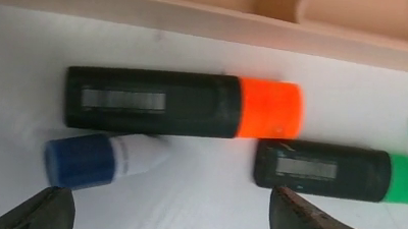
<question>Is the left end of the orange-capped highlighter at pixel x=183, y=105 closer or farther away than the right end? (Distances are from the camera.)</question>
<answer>closer</answer>
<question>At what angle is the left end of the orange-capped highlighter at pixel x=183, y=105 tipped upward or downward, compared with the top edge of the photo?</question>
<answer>up by 5 deg</answer>
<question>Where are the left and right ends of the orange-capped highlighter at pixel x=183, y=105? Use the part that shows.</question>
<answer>x=65, y=95 and x=302, y=115</answer>
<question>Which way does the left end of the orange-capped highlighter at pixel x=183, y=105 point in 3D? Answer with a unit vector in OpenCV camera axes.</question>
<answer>x=-0.92, y=-0.07, z=-0.38</answer>
